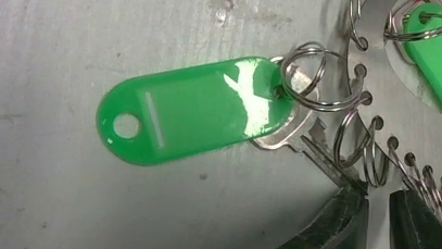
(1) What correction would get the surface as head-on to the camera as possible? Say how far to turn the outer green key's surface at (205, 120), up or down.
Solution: turn it 2 deg up
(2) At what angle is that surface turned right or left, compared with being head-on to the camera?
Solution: 13 deg right
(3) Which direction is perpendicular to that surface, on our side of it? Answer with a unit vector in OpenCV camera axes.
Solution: (0.26, 0.05, -0.97)
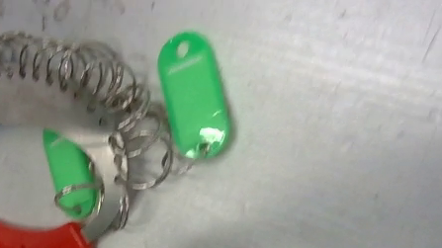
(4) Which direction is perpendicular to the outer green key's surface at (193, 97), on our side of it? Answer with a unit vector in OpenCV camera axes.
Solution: (-0.28, -0.20, -0.94)
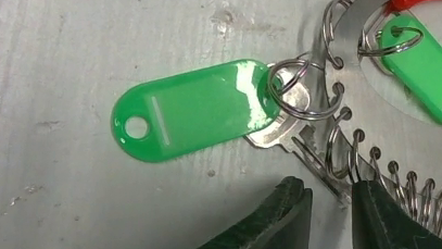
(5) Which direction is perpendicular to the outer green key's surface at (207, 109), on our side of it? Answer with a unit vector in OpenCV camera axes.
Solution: (0.25, -0.01, -0.97)
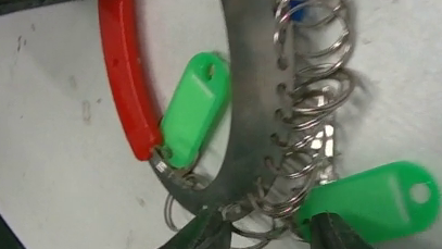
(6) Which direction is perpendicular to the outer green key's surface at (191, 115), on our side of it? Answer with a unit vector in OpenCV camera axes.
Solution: (-0.64, 0.10, -0.76)
